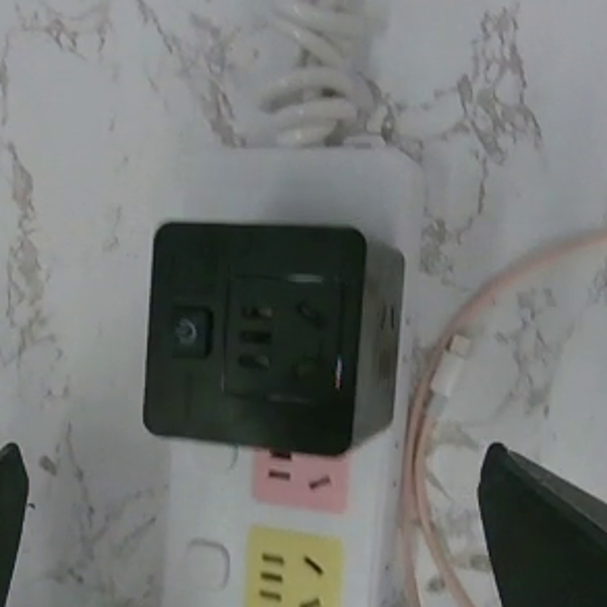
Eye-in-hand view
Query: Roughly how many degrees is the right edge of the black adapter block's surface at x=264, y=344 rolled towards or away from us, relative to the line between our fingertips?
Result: towards us by 18 degrees
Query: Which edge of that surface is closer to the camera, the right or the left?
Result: the right edge
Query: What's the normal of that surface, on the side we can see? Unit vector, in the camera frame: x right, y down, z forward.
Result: x=-0.26, y=-0.01, z=-0.97
